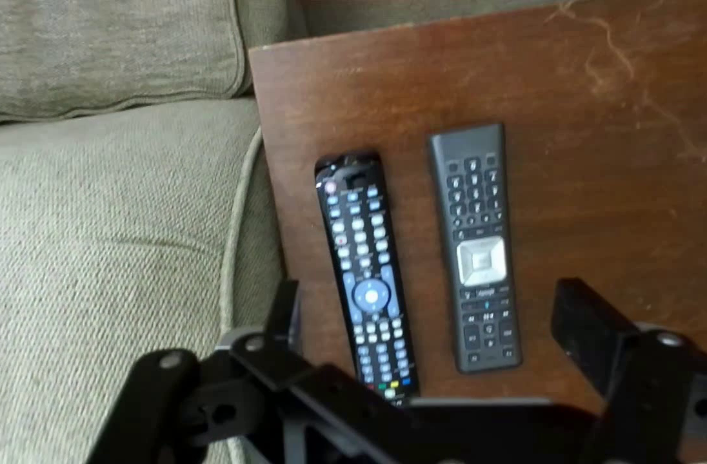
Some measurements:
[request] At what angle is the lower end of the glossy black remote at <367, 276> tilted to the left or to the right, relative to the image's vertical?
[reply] right by 9°
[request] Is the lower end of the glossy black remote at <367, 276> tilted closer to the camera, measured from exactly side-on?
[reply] nope
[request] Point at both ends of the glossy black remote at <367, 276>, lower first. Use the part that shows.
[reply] <388, 406> and <346, 153>
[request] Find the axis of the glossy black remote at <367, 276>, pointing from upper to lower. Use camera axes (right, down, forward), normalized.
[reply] (0.16, 0.95, 0.28)
